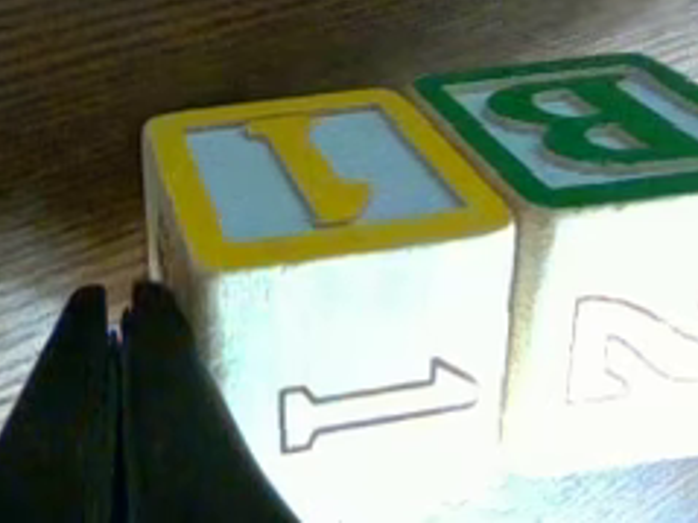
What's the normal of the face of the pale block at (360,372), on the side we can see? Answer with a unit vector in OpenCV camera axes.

(0.34, 0.52, -0.78)

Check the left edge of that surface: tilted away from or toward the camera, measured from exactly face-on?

Toward

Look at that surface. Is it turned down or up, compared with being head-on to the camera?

Down

